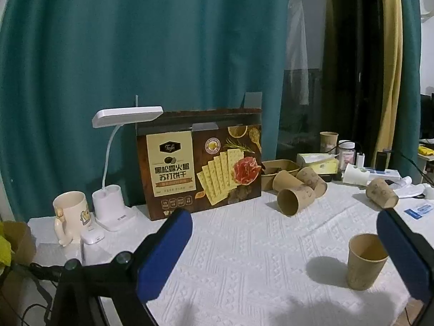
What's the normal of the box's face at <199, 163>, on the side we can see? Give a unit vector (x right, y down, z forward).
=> x=0.35, y=0.26, z=-0.90
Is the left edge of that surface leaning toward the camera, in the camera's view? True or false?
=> true
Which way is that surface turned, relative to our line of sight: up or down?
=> down
